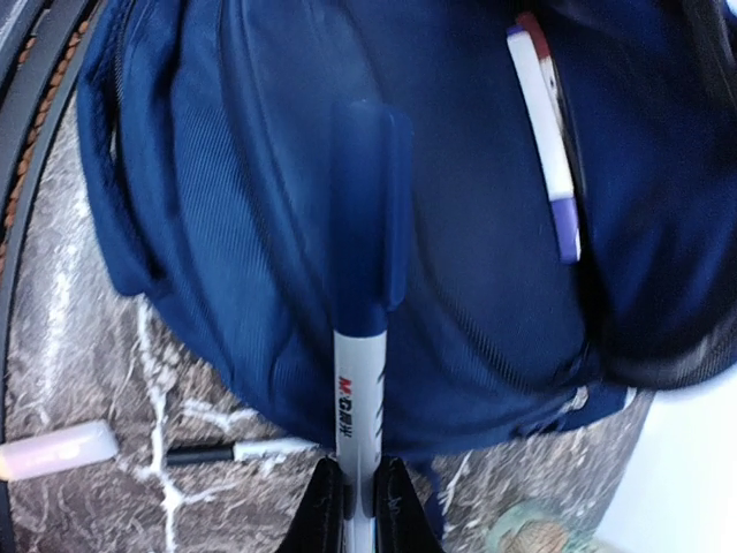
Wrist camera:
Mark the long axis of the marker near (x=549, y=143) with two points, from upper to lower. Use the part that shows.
(x=512, y=27) and (x=573, y=262)
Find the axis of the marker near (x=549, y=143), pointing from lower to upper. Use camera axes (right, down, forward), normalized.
[-0.19, -0.98, -0.04]
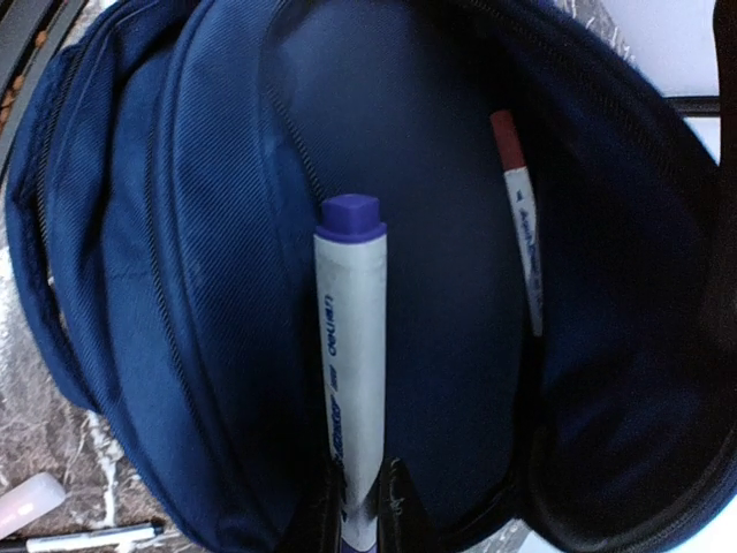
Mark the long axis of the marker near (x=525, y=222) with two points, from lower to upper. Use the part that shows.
(x=539, y=335) and (x=501, y=110)
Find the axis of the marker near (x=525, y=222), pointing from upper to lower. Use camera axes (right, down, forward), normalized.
[0.23, 0.95, 0.20]
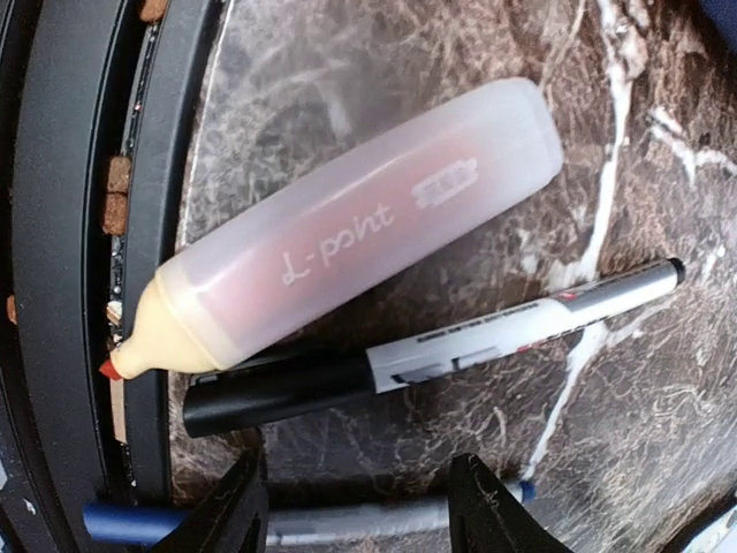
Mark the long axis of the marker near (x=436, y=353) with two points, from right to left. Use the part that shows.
(x=684, y=268) and (x=181, y=411)
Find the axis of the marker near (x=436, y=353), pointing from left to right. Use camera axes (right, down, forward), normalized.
[0.96, -0.22, 0.16]
